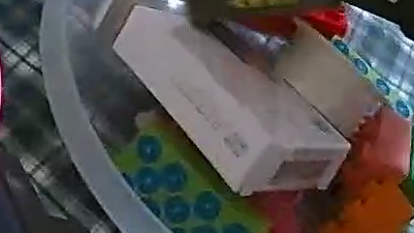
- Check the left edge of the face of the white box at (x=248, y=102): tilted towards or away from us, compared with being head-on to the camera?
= Towards
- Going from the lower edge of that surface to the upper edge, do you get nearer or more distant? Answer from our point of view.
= More distant
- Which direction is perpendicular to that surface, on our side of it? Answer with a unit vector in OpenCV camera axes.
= x=0.47, y=-0.70, z=-0.53
